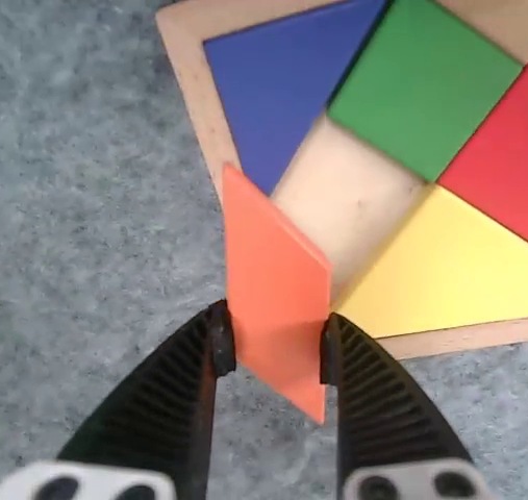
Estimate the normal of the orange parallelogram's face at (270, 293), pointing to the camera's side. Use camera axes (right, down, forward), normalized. [-0.27, 0.46, -0.84]
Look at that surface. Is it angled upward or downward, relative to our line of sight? down
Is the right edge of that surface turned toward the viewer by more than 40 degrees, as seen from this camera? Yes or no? no
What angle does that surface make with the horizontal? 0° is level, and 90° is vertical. 10 degrees
